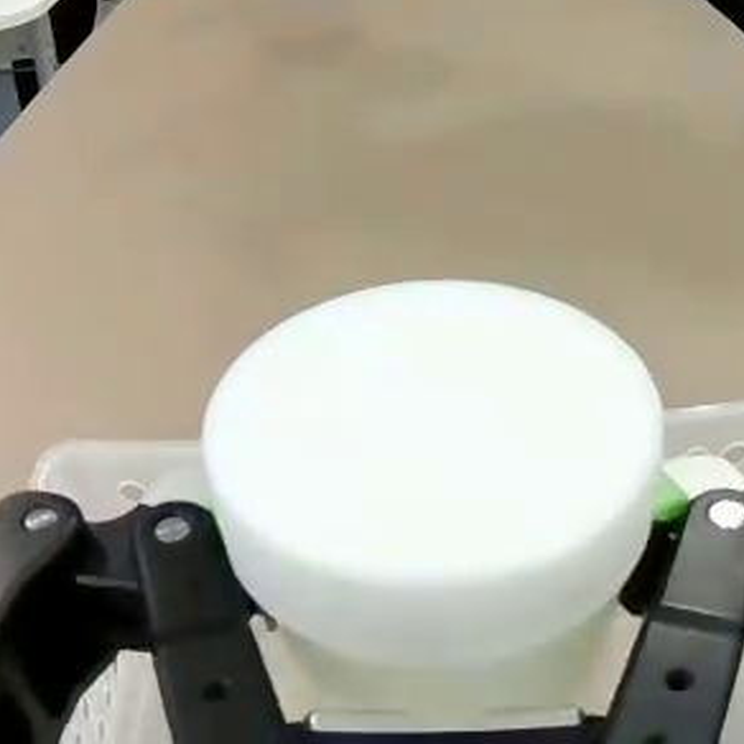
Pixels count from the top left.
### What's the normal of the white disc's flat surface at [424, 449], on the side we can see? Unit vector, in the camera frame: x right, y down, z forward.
x=-0.08, y=-0.76, z=-0.64

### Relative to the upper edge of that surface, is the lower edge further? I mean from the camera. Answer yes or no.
No.

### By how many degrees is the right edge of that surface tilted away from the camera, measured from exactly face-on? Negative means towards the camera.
-4

